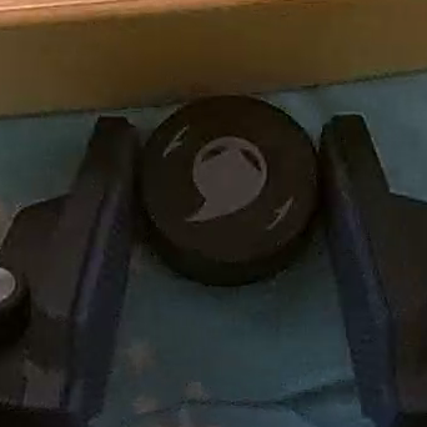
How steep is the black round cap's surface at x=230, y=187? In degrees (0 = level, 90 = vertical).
5°
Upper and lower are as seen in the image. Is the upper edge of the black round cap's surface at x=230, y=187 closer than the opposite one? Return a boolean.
false
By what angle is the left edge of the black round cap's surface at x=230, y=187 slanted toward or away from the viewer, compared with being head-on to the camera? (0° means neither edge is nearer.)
away by 1°
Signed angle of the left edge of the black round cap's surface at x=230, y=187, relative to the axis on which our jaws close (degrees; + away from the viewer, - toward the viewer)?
2
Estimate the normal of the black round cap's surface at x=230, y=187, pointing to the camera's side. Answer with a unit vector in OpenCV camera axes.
[-0.04, -0.25, -0.97]
